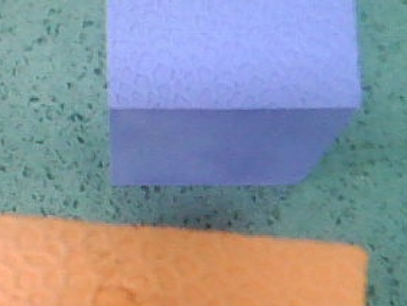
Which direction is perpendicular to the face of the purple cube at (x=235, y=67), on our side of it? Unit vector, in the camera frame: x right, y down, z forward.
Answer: x=0.09, y=-0.33, z=-0.94
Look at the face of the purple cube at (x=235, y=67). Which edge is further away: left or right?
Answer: the right edge
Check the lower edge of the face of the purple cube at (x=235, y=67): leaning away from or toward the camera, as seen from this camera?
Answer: toward the camera
